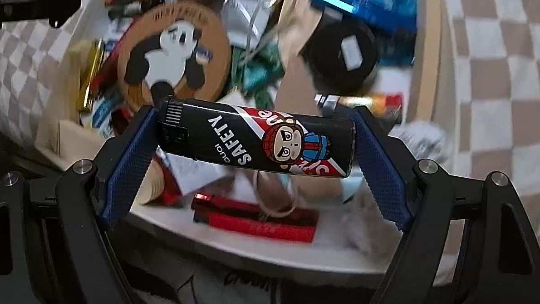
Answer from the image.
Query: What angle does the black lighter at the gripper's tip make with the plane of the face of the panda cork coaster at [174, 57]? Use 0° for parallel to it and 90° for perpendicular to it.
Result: 4°
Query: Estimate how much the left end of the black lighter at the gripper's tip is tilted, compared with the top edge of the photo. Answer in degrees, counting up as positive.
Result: 9
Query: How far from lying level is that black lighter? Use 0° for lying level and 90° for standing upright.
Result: 9°
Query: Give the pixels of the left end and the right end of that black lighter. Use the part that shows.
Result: [157, 119] and [353, 151]
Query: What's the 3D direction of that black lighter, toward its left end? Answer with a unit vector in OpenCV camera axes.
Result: [-0.99, -0.16, 0.03]
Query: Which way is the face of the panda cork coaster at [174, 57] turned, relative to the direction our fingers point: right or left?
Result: left
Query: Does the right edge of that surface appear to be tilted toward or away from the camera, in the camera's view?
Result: toward
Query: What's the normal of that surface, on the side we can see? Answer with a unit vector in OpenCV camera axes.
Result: [-0.10, 0.03, -0.99]
